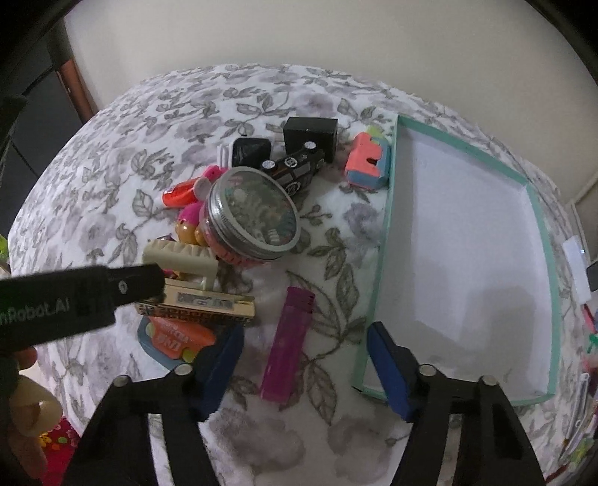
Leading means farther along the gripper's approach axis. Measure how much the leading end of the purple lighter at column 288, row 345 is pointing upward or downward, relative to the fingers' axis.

50° upward

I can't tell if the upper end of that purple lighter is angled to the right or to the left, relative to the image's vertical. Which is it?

to the right

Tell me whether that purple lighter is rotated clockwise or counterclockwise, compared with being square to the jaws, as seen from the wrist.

clockwise

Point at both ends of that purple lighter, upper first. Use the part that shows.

column 302, row 288 and column 273, row 402

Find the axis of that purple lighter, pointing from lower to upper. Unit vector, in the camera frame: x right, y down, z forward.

(0.23, -0.85, 0.48)

